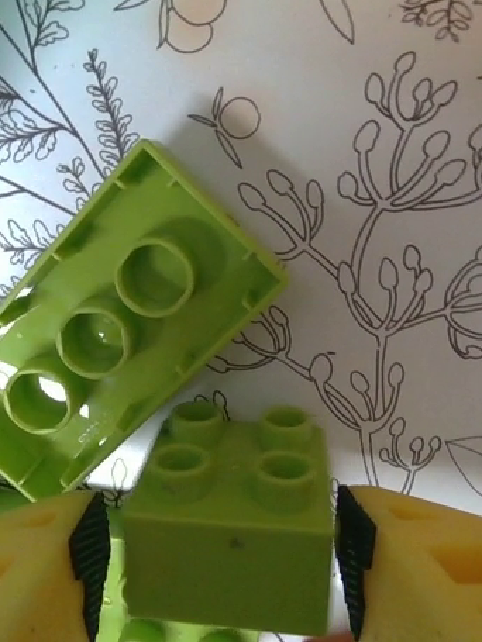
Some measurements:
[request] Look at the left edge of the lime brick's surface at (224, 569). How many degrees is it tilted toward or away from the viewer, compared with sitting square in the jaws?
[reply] 8 degrees away
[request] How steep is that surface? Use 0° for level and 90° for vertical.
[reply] 1 degree
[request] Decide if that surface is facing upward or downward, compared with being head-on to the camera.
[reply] down
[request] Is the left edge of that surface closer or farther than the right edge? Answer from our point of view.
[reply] farther
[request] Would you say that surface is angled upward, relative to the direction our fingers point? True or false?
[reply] true
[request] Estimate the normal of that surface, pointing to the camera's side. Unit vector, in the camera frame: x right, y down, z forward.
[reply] x=-0.09, y=0.29, z=-0.95
